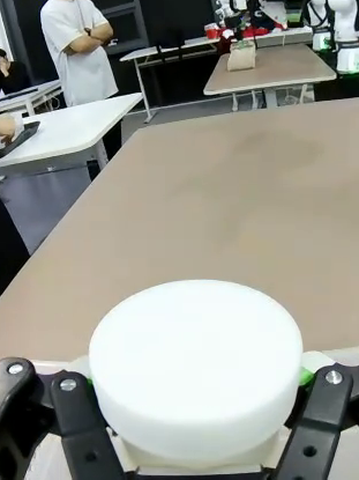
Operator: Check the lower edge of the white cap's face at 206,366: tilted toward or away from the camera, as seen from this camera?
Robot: toward the camera
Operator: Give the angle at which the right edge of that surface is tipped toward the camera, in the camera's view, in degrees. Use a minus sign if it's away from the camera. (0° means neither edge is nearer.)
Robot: 5
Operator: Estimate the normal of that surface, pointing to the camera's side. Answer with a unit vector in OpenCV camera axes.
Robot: (-0.10, -0.82, -0.56)
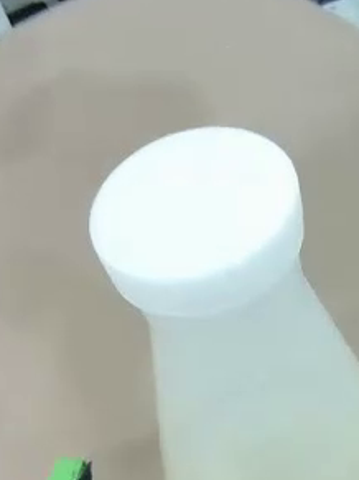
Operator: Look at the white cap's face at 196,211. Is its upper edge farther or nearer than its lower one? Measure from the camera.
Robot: farther
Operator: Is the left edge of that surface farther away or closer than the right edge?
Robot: farther away
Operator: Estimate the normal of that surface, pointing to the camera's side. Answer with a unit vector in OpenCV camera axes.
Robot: (-0.25, -0.61, -0.75)
